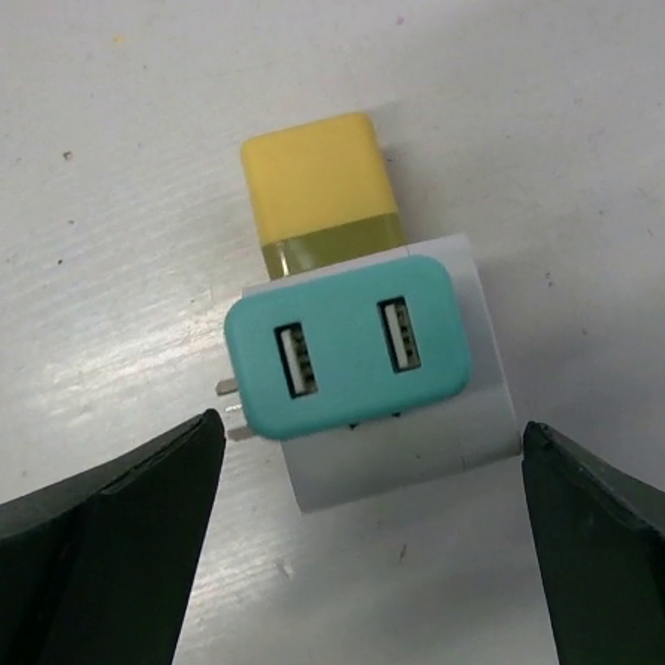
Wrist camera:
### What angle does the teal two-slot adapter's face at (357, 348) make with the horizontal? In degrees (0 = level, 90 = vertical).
4°

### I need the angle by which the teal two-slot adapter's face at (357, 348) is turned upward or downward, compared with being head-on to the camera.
0°

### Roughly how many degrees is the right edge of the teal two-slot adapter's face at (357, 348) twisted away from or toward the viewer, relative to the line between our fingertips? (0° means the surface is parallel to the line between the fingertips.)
5° away

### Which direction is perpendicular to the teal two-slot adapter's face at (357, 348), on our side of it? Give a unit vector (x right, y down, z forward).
(-0.02, -0.03, -1.00)

